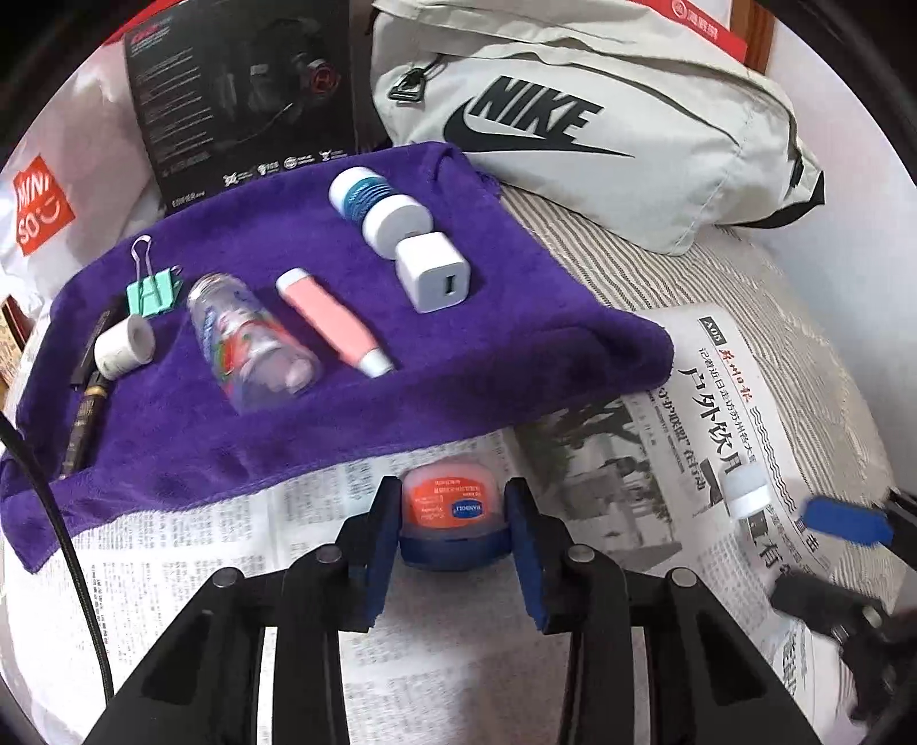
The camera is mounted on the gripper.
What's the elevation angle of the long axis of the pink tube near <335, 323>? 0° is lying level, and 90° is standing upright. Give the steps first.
Ends: upper <284, 272>; lower <387, 375>
Axis, lower to upper (right, down, forward): (-0.71, -0.62, 0.33)
Up: (0.05, -0.58, -0.81)
Result: 3 degrees.
